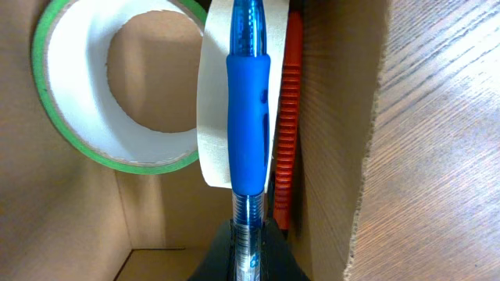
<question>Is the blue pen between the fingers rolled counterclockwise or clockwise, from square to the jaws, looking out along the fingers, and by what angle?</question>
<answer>0°</answer>
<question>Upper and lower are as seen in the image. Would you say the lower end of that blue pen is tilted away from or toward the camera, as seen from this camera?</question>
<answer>away from the camera</answer>
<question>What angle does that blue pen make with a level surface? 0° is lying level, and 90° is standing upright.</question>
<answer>2°</answer>
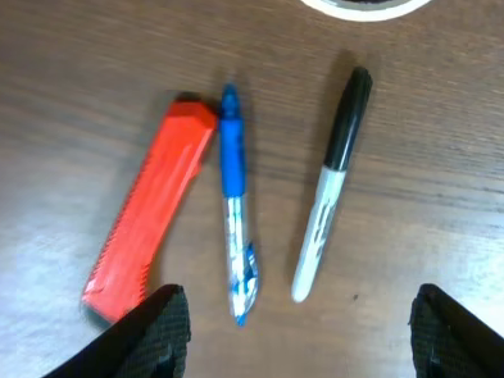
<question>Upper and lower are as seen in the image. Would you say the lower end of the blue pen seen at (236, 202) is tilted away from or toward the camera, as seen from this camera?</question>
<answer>away from the camera</answer>
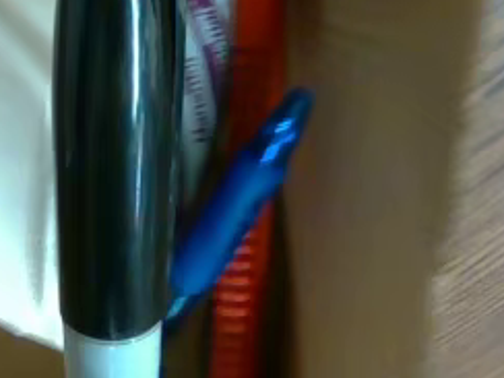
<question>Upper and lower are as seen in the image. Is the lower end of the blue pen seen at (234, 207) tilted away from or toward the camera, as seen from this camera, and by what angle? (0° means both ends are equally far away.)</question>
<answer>away from the camera by 11°</answer>
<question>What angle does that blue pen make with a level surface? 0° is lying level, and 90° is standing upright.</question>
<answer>3°</answer>
